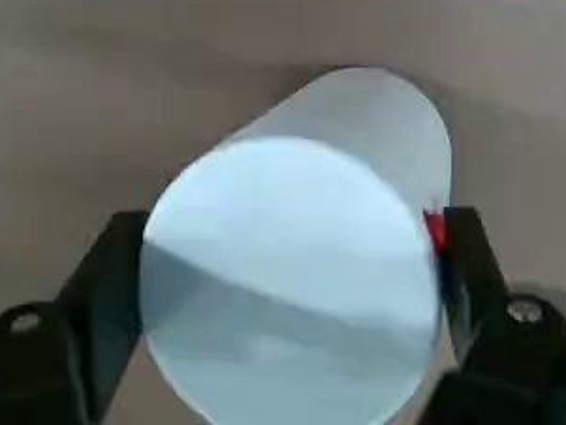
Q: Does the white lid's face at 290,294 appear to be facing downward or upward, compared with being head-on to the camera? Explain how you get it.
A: Normal (right, down, forward): [-0.17, 0.34, -0.92]
Result: down
